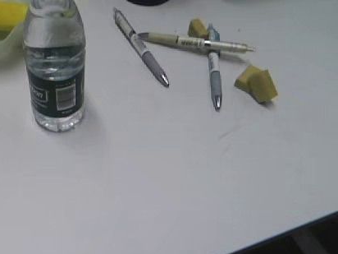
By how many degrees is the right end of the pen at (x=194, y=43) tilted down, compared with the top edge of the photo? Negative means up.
7
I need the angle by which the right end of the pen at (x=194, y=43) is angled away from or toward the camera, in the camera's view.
6 deg toward
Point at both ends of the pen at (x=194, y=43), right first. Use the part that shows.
(x=255, y=50) and (x=137, y=36)
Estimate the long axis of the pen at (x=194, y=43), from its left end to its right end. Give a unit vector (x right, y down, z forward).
(0.97, 0.20, -0.12)
